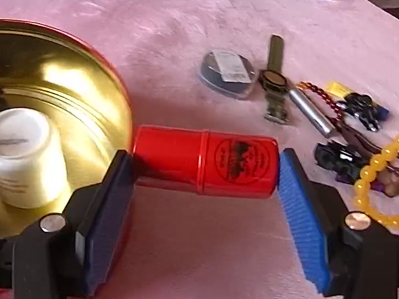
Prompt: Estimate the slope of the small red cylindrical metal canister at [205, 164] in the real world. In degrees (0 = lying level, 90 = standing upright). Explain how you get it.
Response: Ends: right [279, 170]; left [131, 155]
Axis, left to right (right, down, forward): x=0.99, y=0.10, z=-0.10
Up: x=0.21, y=-0.67, z=-0.72
Result: 12 degrees

